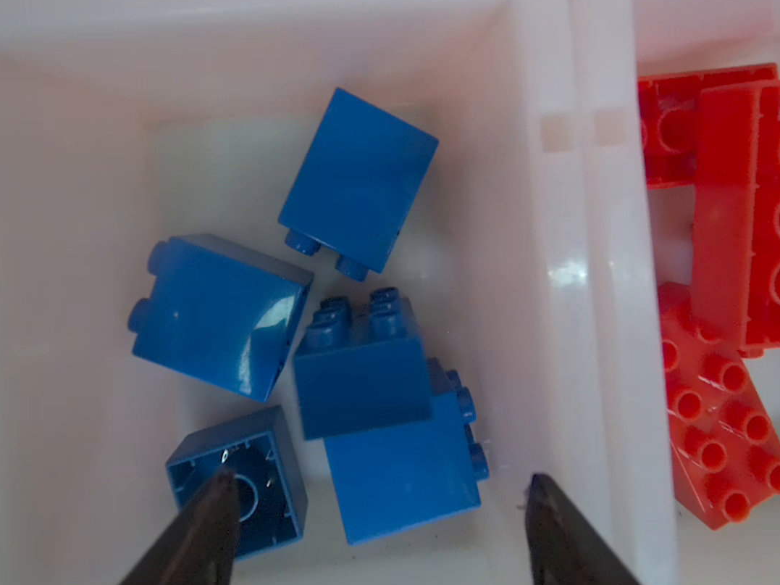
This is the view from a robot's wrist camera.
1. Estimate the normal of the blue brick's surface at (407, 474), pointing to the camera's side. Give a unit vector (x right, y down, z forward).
(0.06, 0.12, -0.99)
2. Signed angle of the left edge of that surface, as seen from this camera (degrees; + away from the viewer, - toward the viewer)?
-6
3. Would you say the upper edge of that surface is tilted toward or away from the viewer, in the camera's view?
toward
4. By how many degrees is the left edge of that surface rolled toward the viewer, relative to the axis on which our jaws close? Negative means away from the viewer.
2
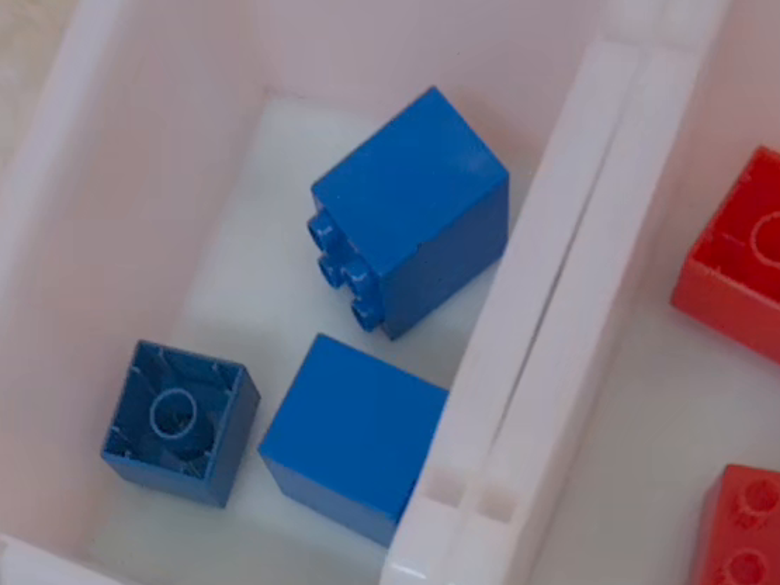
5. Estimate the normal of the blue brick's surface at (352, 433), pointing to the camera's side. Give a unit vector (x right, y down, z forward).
(-0.11, -0.49, -0.86)
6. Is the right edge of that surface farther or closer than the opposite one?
closer
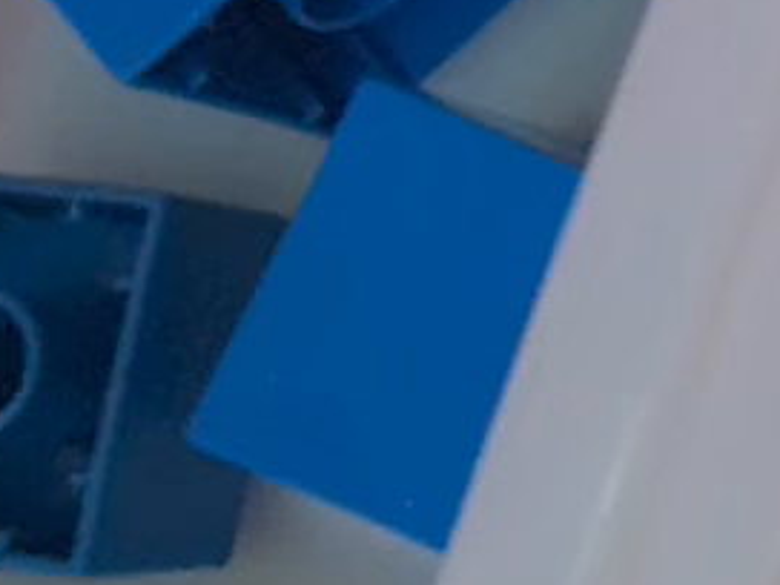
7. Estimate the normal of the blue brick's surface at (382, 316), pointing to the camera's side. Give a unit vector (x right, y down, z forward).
(-0.50, -0.11, -0.86)
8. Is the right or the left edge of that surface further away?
left
